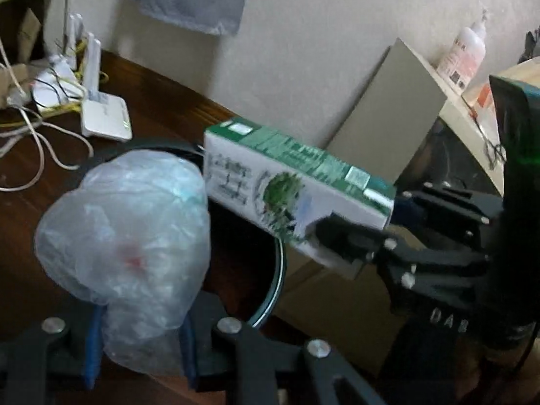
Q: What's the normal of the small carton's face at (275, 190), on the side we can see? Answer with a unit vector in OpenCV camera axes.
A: [-0.41, 0.28, -0.87]
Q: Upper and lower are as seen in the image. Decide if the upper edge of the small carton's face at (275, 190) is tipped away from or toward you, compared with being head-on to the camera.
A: Toward.
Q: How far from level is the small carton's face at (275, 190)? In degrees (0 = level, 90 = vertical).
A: 76°.
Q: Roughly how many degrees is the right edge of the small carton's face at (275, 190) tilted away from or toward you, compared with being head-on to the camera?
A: Toward by 24°.
